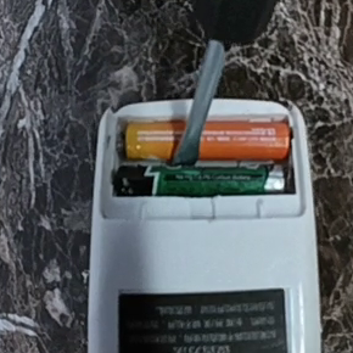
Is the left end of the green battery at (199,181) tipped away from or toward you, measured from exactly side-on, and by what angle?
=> 2° away from me
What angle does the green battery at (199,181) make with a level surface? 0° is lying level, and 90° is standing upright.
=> 14°
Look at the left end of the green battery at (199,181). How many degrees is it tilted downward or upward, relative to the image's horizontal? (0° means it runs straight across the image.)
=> 0°
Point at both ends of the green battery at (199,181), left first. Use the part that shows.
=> (113,181) and (285,180)
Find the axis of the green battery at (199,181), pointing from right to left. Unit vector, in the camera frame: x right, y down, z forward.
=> (-1.00, 0.01, 0.09)
